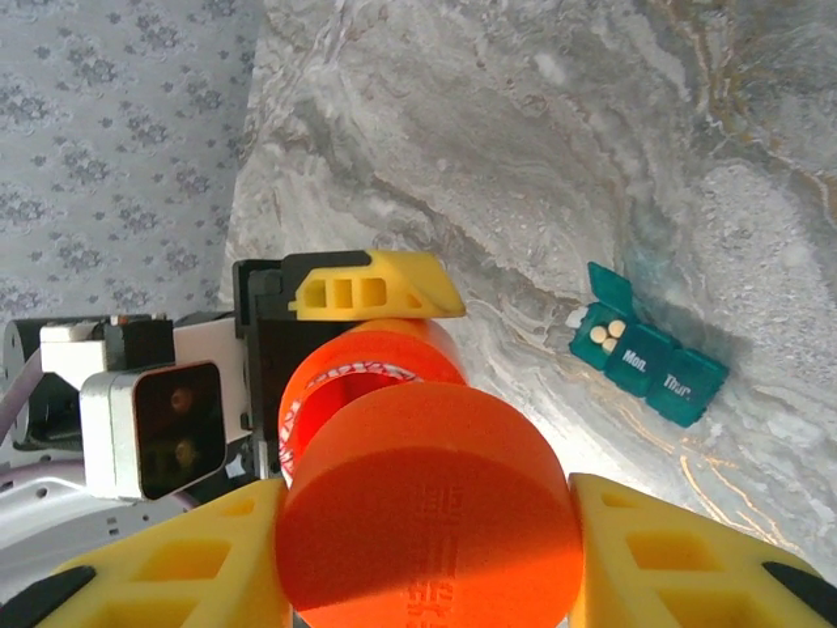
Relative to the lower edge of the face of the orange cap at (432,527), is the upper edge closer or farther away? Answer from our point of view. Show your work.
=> Normal (right, down, forward): x=-0.01, y=0.27, z=-0.96
Result: Closer.
